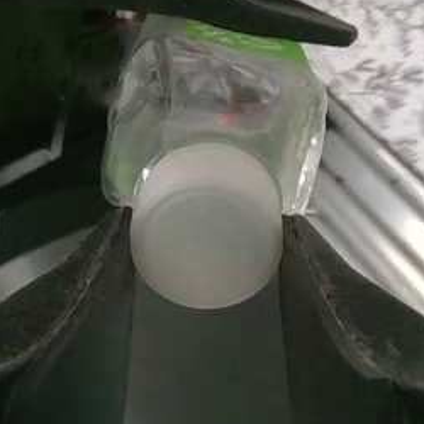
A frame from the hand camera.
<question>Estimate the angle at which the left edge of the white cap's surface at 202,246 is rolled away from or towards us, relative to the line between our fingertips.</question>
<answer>0 deg.</answer>
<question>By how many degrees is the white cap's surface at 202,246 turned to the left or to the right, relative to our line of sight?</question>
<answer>2 deg left.</answer>
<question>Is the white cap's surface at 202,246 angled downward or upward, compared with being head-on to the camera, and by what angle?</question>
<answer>27 deg down.</answer>
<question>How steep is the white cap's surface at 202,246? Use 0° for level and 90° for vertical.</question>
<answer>52 deg.</answer>
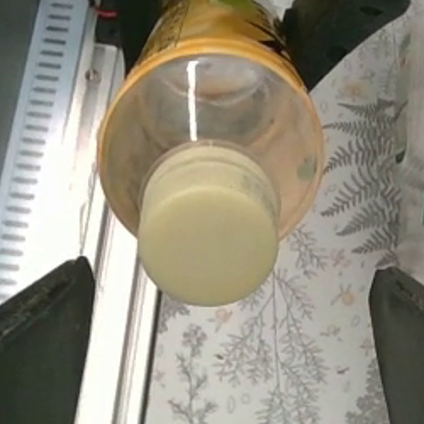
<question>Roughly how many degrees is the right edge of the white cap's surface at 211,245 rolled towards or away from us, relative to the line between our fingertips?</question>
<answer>3 deg away.</answer>
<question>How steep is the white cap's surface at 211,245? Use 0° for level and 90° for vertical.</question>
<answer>42 deg.</answer>
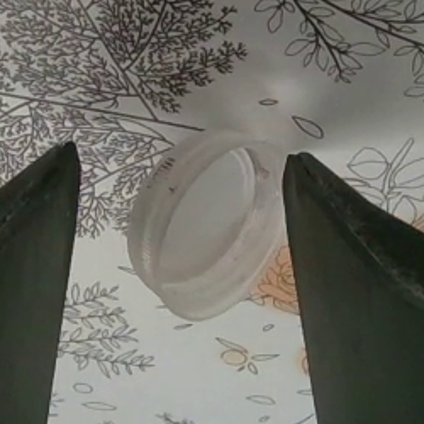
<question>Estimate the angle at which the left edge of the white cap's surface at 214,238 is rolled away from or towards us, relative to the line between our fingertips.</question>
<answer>16 deg towards.</answer>
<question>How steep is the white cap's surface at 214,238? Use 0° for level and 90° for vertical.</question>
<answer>25 deg.</answer>
